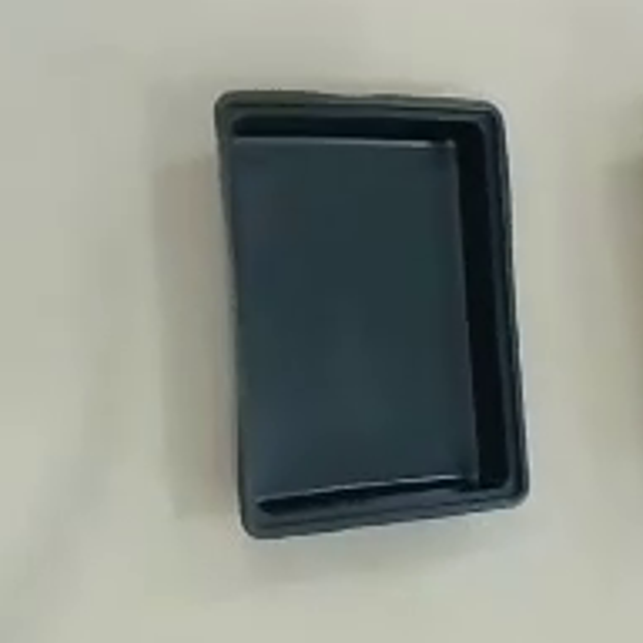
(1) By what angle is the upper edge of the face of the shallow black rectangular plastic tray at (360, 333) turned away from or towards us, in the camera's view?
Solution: 4 degrees away
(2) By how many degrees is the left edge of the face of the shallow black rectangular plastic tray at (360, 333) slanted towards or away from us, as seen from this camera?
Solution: 22 degrees towards
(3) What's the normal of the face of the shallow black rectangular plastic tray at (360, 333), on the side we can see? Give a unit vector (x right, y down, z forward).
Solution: (0.34, -0.07, -0.94)
